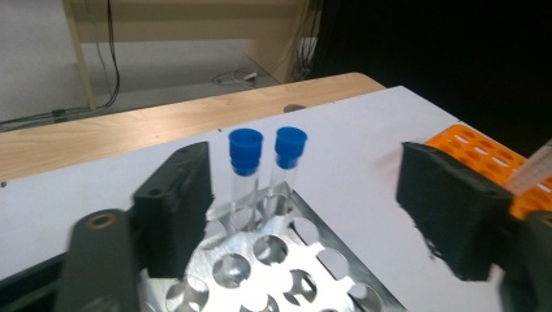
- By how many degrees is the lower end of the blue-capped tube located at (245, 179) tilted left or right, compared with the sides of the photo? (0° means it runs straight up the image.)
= 2° left
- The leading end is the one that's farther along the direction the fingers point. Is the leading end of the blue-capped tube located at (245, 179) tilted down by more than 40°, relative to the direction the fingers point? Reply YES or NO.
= YES
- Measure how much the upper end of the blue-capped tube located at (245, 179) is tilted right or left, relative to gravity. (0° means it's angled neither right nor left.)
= 5° left
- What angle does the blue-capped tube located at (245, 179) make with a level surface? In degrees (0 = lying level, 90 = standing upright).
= 84°
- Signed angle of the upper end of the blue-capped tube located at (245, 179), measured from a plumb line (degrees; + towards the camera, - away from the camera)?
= 2
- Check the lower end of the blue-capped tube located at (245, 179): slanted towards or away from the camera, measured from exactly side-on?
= Away
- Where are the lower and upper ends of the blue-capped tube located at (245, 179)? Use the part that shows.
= (244, 230) and (246, 129)
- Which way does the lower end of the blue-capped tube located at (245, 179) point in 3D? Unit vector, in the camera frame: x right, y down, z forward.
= [-0.09, 0.73, 0.68]
